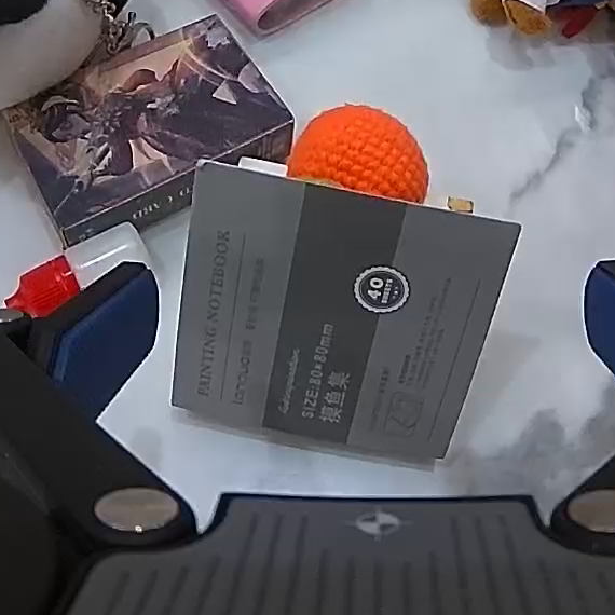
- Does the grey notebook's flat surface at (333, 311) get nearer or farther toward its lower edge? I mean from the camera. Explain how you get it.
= Normal (right, down, forward): [-0.11, 0.52, -0.85]
Result: farther
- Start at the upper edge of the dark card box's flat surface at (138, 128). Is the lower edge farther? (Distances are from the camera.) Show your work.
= Normal (right, down, forward): [0.08, -0.38, -0.92]
Result: no
